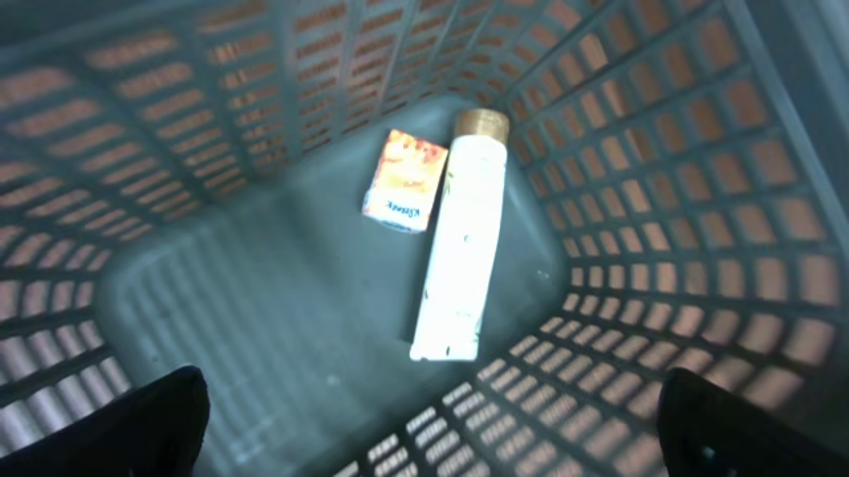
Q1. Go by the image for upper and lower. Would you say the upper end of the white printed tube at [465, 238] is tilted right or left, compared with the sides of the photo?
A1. right

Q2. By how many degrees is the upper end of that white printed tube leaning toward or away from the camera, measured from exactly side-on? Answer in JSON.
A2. {"direction": "away", "degrees": 5}

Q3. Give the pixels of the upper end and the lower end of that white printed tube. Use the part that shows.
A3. [484, 109] and [445, 365]

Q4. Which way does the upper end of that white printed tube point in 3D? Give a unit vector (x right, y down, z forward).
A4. [0.16, -0.99, 0.06]

